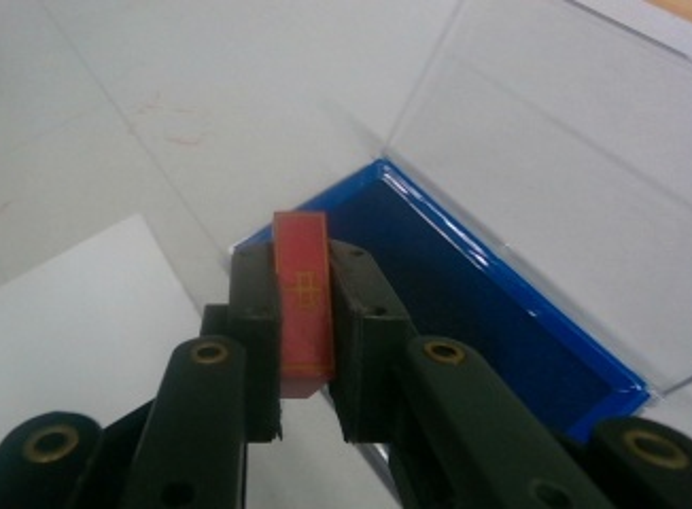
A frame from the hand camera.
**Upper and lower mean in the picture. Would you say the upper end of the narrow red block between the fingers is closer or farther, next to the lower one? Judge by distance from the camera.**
Farther.

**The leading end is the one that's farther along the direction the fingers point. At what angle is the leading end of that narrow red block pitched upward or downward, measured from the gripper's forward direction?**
45 degrees up.

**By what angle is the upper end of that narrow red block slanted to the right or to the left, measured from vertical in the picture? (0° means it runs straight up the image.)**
4 degrees left.

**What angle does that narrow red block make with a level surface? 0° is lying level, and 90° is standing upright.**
3 degrees.

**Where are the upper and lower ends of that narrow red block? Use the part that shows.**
(x=297, y=211) and (x=310, y=397)

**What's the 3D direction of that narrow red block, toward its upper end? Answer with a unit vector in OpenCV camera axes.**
x=-0.10, y=-0.89, z=0.45

